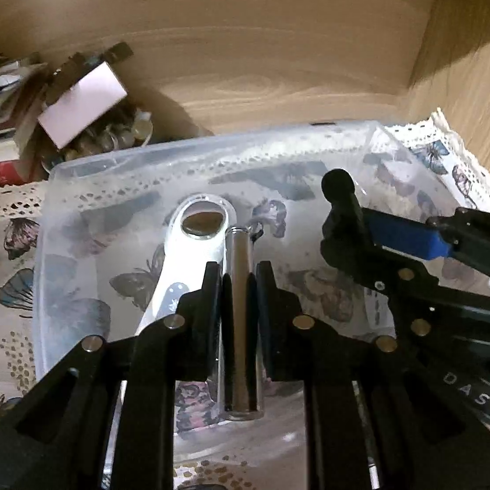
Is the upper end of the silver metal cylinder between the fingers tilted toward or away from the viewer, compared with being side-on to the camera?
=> Away from the viewer
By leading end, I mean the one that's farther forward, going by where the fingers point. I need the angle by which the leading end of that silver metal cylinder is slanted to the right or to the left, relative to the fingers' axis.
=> 1° to the left
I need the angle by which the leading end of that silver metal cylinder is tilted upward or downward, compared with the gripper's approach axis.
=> 24° upward
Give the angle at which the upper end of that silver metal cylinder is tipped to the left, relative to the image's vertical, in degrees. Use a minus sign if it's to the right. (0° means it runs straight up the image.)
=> 2
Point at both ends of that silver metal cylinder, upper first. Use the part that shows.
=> (237, 226) and (242, 419)
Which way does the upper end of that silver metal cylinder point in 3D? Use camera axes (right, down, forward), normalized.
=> (-0.04, -0.75, 0.66)
